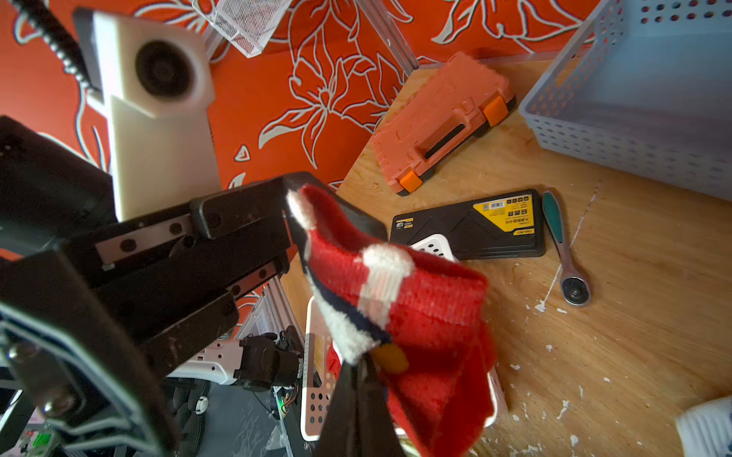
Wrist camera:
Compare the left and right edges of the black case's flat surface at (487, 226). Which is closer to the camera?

Right.

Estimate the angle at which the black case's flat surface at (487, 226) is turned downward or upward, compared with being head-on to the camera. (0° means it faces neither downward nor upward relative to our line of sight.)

25° up.

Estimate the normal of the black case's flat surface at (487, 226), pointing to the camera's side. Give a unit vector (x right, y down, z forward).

[-0.65, -0.40, -0.64]

